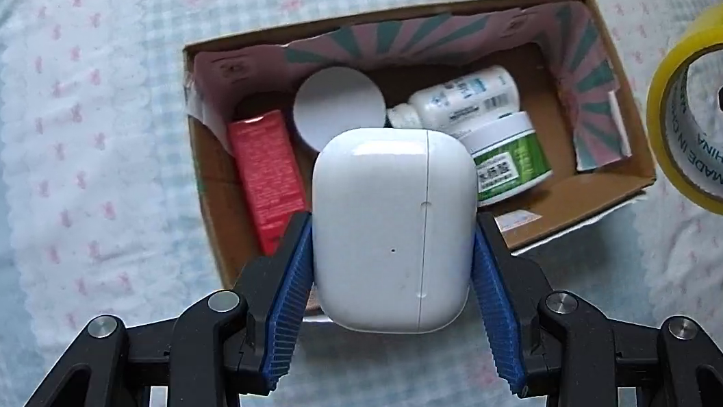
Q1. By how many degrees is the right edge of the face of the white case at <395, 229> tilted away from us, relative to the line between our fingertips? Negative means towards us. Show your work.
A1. Normal (right, down, forward): (-0.06, 0.15, -0.99)
Line between the fingertips: (1.00, 0.01, -0.06)
Result: 0

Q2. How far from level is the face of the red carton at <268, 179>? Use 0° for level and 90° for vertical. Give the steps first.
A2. Normal (right, down, forward): (0.09, -0.05, -1.00)
Up: (0.10, -0.03, -0.99)
Result: 1°

